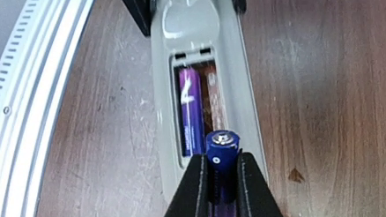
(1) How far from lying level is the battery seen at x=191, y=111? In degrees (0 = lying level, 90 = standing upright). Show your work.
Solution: Ends: upper x=188, y=68; lower x=195, y=155
Axis, lower to upper (right, down, forward): [-0.07, -0.97, 0.23]
Up: [-0.21, -0.29, -0.93]
Result: 5 degrees
